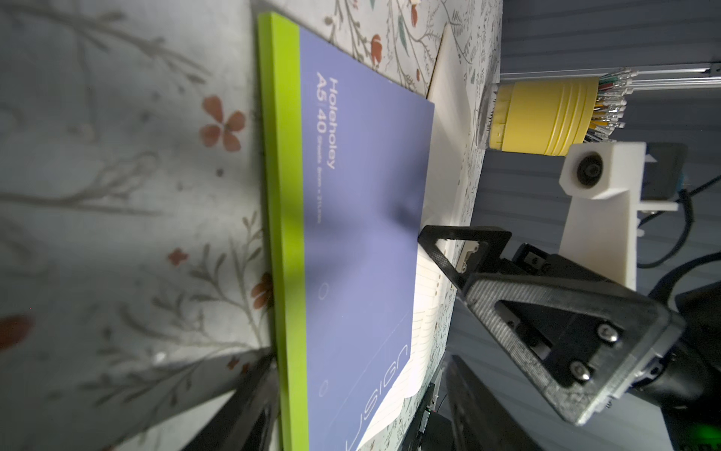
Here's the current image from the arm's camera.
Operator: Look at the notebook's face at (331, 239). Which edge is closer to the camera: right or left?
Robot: left
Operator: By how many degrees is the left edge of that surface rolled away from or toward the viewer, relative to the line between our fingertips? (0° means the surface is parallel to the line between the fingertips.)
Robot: 59 degrees toward
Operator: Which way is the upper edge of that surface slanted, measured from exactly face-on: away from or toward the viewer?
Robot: toward
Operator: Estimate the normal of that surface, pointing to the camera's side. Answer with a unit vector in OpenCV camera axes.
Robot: (0.86, 0.19, -0.48)
